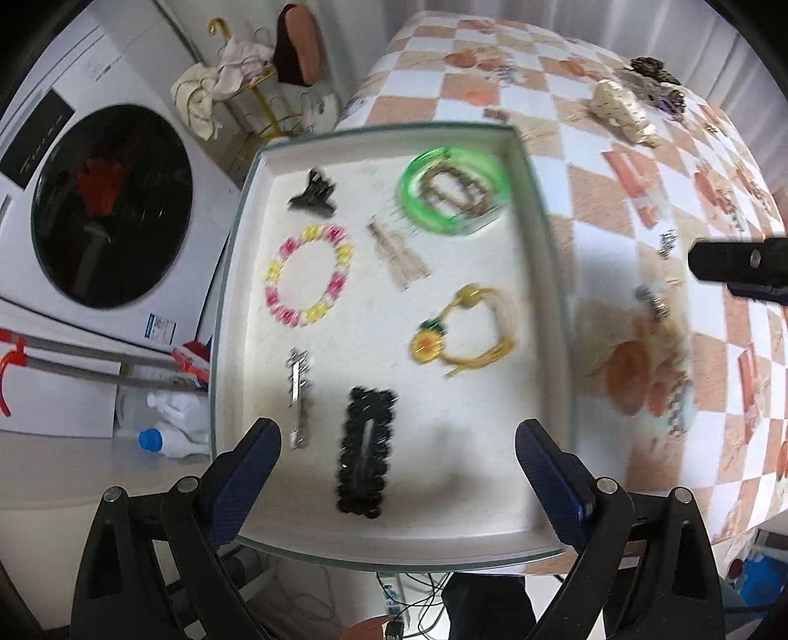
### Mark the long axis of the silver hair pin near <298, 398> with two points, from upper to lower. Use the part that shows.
<298, 348> and <300, 449>

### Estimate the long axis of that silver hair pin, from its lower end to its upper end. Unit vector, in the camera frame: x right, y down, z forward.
(-0.04, -0.97, 0.26)

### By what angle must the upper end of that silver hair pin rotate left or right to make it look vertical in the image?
turn it 1 deg right

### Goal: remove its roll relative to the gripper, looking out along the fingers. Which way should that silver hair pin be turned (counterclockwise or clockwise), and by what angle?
turn it 3 deg clockwise

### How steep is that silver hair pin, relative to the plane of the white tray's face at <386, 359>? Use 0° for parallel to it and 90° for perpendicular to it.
0 deg

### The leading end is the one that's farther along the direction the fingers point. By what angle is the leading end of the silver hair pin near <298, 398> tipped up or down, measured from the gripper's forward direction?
63 deg up

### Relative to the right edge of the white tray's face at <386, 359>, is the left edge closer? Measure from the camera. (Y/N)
N

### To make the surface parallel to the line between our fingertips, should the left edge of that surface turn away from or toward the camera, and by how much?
turn it 7 deg toward the camera

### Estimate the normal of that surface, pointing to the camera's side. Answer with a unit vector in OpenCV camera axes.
(-0.12, -0.25, -0.96)

